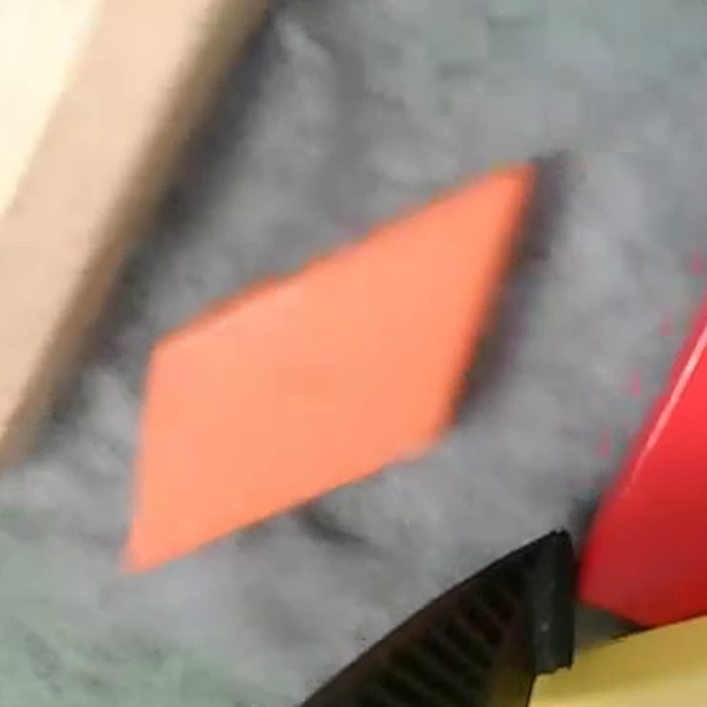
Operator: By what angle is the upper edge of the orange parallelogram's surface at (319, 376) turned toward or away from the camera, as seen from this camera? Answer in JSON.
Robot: {"direction": "toward", "degrees": 24}
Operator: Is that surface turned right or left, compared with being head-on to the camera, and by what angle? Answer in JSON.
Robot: {"direction": "left", "degrees": 23}
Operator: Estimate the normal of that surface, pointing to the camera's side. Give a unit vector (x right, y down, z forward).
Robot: (-0.33, 0.36, -0.87)
